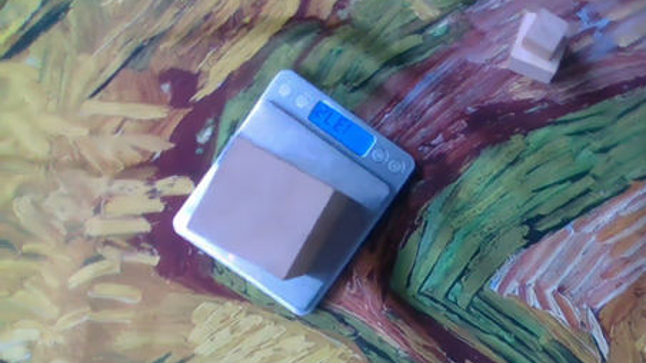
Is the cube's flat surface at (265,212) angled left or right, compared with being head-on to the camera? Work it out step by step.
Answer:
Normal (right, down, forward): [-0.17, -0.08, -0.98]
Result: Left.
